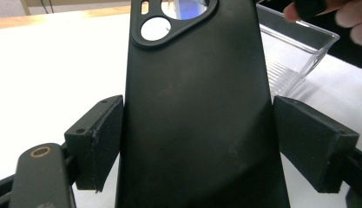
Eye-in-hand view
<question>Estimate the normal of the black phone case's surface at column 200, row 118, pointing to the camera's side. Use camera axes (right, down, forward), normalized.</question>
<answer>(-0.04, -0.32, -0.95)</answer>
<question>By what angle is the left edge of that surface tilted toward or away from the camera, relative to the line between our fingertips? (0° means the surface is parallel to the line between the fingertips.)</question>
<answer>3 degrees away from the camera</answer>
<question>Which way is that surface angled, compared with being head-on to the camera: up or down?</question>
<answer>Up</answer>
